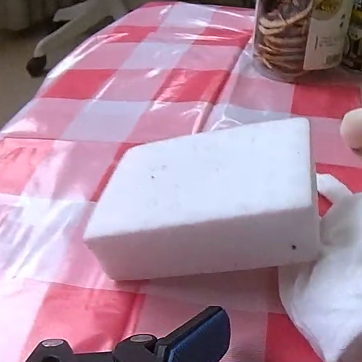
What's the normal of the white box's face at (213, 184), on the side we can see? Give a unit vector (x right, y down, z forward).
x=-0.32, y=-0.76, z=-0.57
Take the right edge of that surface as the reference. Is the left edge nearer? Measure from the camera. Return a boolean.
false
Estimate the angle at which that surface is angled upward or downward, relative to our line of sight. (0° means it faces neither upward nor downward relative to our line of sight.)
up by 52 degrees
